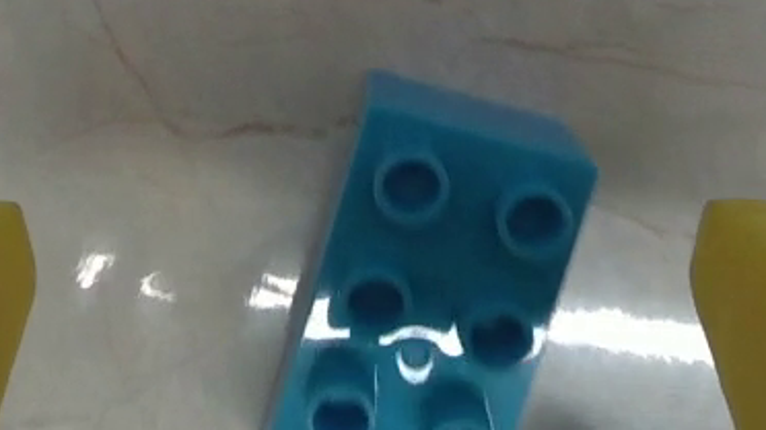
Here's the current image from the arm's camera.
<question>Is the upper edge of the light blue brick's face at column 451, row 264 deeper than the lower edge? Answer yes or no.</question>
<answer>no</answer>
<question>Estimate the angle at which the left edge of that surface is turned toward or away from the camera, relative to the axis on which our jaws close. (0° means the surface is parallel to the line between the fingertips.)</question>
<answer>1 degree away</answer>
